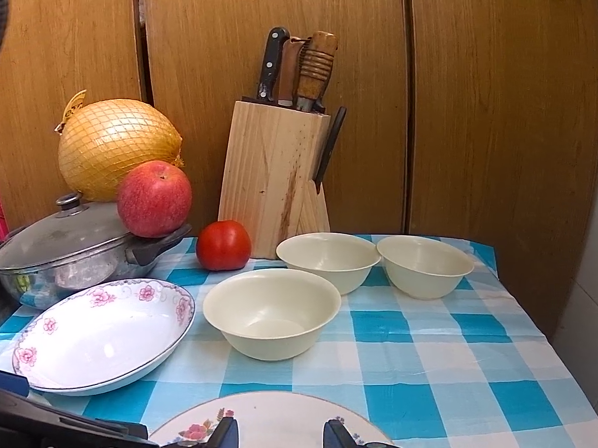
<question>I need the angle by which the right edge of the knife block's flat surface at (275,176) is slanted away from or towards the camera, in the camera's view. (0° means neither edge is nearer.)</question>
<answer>Towards by 16 degrees.</answer>
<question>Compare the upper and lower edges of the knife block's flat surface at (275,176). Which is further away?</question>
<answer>Lower.</answer>
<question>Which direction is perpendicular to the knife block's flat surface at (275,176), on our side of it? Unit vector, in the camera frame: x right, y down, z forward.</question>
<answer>(-0.22, 0.28, -0.93)</answer>
